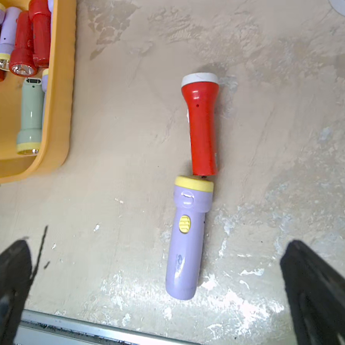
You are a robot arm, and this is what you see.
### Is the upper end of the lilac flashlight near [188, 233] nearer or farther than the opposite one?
nearer

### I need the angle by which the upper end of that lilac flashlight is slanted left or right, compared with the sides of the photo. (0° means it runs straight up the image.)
8° right

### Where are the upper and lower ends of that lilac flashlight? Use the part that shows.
[196, 177] and [178, 299]

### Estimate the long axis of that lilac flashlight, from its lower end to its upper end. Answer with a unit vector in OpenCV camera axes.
(0.17, -0.98, -0.07)

